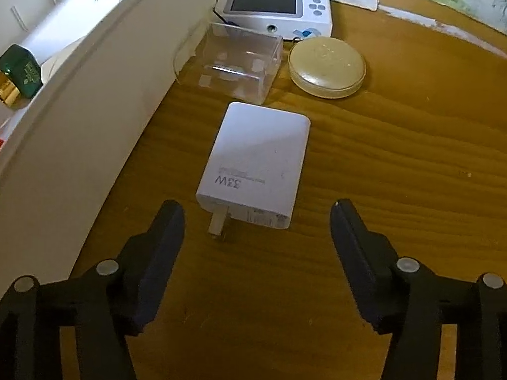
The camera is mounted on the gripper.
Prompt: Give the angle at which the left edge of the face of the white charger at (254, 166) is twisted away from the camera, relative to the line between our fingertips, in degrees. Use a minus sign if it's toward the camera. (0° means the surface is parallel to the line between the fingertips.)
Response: 0

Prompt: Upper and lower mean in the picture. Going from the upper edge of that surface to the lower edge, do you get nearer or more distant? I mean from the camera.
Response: nearer

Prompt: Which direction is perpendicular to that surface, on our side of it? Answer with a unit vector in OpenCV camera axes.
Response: x=-0.01, y=-0.34, z=-0.94

